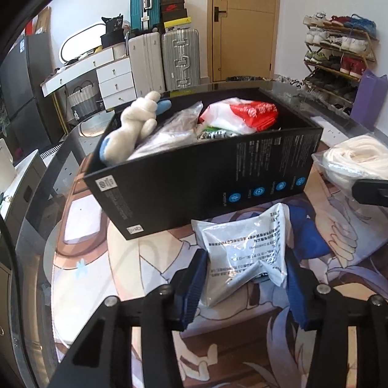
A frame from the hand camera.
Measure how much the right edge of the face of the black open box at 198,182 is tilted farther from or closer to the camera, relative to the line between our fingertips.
21 deg farther.

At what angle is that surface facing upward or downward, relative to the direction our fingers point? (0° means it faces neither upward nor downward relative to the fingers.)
35 deg down.

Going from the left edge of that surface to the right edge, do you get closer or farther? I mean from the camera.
Farther.

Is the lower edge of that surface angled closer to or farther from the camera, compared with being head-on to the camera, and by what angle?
41 deg farther.

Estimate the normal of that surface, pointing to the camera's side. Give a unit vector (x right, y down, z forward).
[0.18, 0.69, -0.70]

